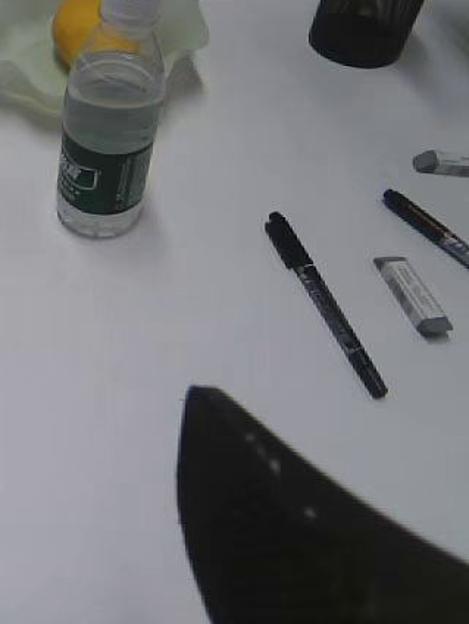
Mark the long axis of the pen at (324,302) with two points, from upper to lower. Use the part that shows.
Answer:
(269,214) and (383,397)
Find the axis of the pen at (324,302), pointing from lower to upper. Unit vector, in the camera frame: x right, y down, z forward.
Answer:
x=-0.37, y=-0.78, z=0.51
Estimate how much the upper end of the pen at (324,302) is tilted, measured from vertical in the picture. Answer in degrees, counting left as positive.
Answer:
32
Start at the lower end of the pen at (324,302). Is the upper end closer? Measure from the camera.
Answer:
No.
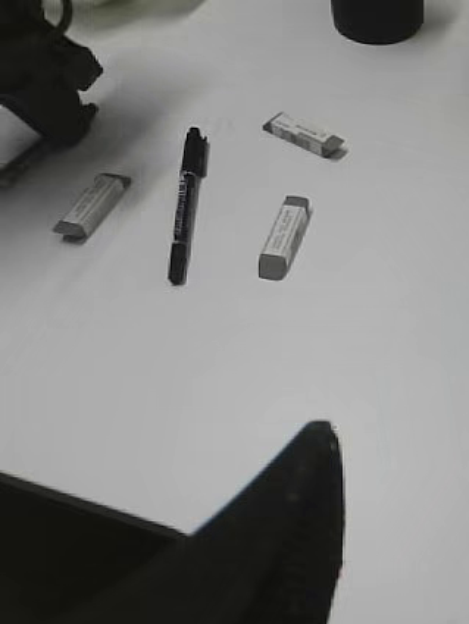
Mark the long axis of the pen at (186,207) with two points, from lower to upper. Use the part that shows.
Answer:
(174,285) and (199,129)
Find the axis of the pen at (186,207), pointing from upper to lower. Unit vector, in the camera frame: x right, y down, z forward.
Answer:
x=-0.07, y=0.79, z=-0.61
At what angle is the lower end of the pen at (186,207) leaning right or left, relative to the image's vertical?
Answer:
Left by 9 degrees.
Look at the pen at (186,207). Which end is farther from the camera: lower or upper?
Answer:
Upper.
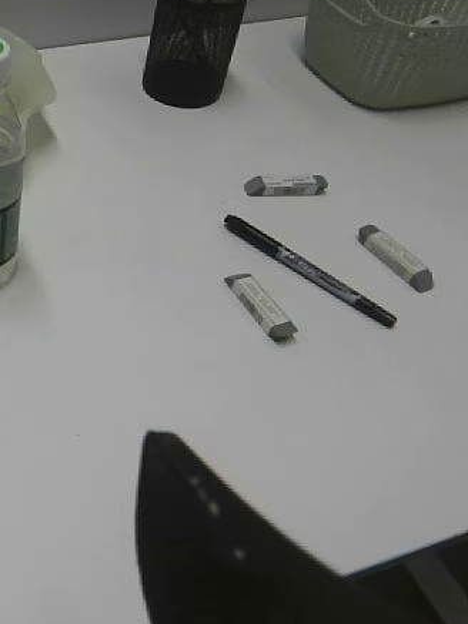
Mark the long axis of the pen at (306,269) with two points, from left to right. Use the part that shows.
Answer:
(224,219) and (394,323)
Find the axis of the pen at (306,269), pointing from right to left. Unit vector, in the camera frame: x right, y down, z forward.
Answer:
x=-0.79, y=-0.57, z=0.24
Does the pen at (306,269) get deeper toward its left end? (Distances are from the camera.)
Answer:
Yes.
